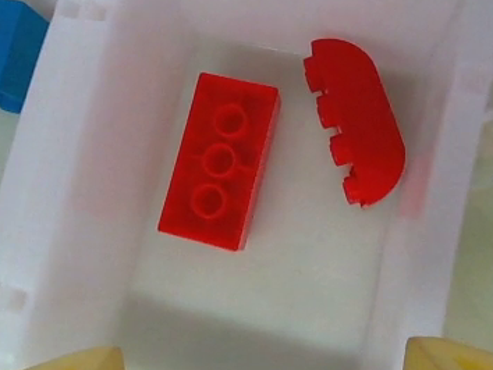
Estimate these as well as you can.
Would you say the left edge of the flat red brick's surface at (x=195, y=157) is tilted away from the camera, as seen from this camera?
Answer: Yes.
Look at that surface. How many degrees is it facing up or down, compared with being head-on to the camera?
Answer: Up by 6°.
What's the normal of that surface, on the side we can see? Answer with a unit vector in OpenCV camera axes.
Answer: (-0.09, -0.06, -0.99)
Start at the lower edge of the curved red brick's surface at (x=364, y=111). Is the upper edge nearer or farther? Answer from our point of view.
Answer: Farther.
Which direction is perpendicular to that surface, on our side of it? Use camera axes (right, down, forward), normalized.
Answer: (-0.15, -0.12, -0.98)
